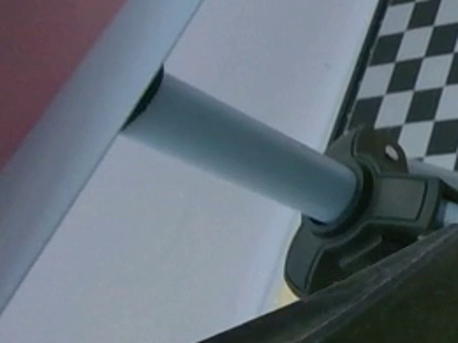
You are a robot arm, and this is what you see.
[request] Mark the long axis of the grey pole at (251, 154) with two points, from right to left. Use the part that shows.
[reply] (350, 201) and (140, 101)
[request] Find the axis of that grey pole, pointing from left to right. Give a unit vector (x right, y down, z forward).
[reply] (0.73, 0.39, 0.56)
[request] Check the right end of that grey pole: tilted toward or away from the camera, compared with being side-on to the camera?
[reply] away
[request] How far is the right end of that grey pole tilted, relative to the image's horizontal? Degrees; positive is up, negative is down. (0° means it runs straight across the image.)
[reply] -25
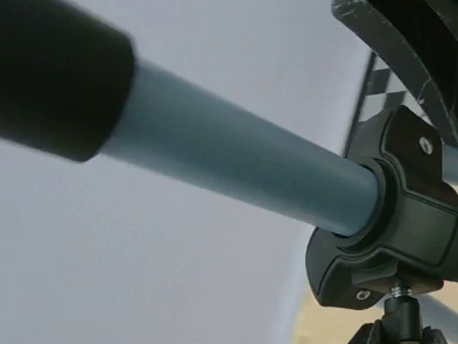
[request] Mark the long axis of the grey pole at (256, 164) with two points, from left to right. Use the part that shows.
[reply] (118, 108) and (373, 211)
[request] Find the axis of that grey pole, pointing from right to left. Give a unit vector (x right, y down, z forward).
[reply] (-0.81, -0.30, -0.51)
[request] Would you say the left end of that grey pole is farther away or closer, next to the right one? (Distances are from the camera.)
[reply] closer
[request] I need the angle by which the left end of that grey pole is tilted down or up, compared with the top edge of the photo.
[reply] 22 degrees up
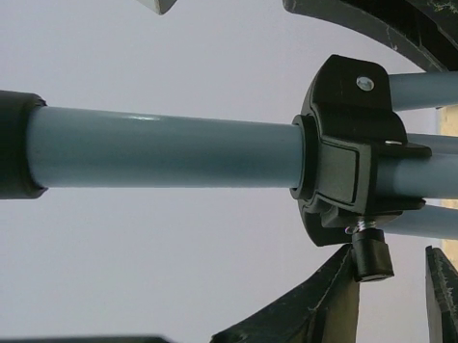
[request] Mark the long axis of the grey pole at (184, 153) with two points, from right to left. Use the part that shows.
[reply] (302, 154) and (28, 150)
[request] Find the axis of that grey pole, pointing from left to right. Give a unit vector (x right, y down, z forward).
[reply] (1.00, -0.01, 0.05)
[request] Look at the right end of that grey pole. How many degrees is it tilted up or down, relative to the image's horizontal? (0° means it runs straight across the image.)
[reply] 1 degree down
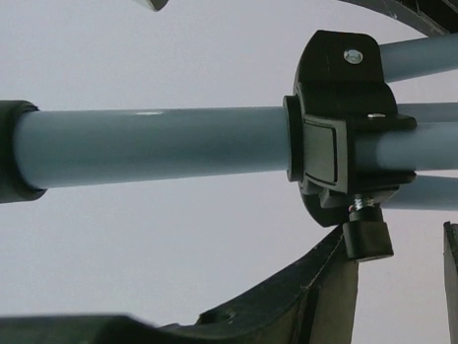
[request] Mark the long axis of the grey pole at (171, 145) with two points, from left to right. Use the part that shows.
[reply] (14, 152) and (288, 139)
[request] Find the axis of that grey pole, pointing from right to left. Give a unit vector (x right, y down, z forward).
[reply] (-0.99, 0.07, 0.08)
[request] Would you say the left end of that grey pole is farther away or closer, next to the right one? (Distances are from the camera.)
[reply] farther away
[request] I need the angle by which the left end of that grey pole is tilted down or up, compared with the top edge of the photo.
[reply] 3 degrees down
